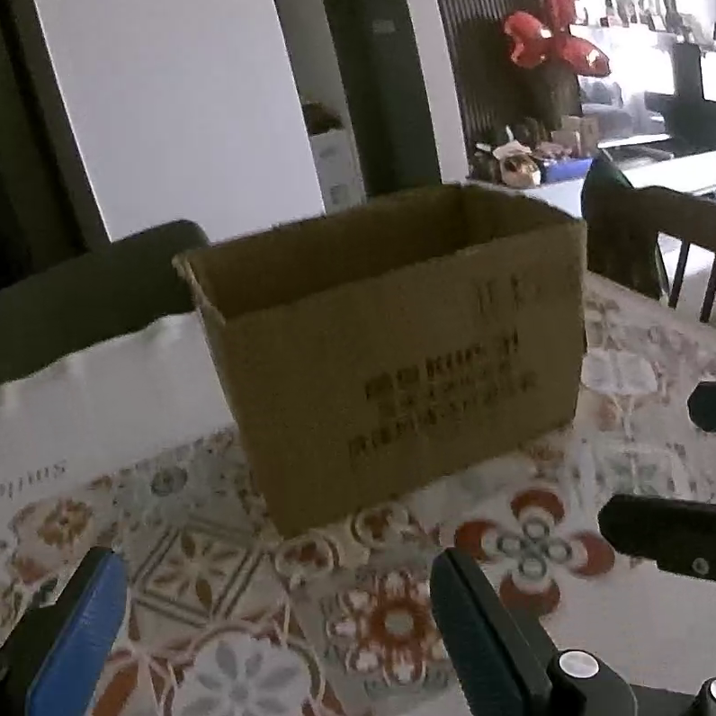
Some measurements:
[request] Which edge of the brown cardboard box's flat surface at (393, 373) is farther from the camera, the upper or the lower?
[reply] the lower edge
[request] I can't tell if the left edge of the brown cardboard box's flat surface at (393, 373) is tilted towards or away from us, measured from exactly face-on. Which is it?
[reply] towards us
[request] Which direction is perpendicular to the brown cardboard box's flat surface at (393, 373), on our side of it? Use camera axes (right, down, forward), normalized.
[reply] (0.37, 0.43, -0.82)
